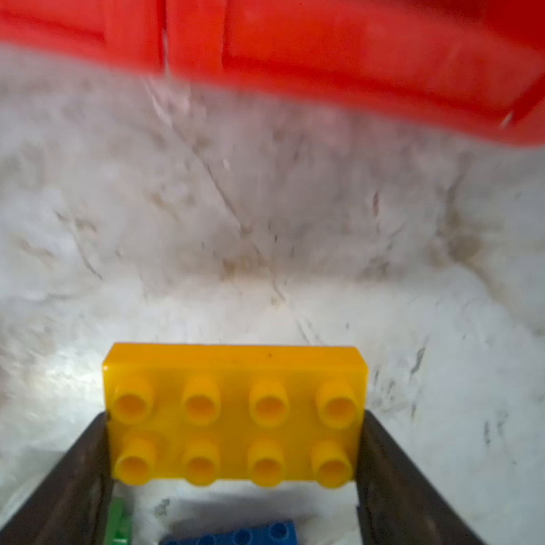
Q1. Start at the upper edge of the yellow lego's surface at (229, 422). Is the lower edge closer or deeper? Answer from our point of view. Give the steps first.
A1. Normal (right, down, forward): x=0.08, y=0.22, z=-0.97
Result: Deeper

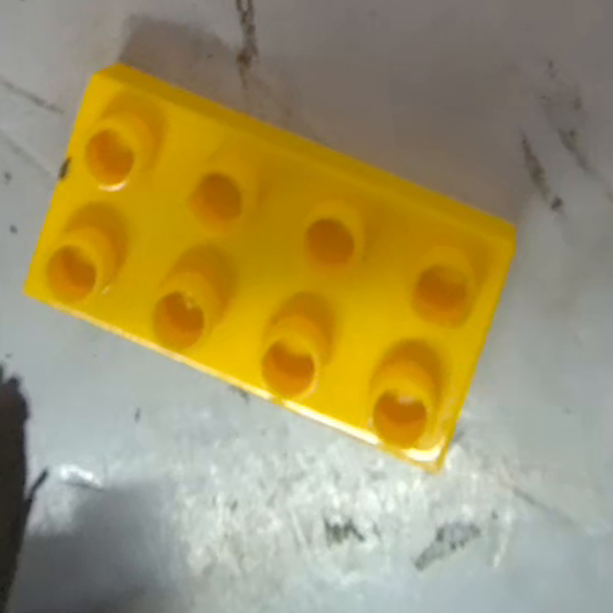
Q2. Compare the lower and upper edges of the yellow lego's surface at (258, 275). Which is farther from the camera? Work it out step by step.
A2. Normal (right, down, forward): x=-0.21, y=0.34, z=-0.92
Result: Lower

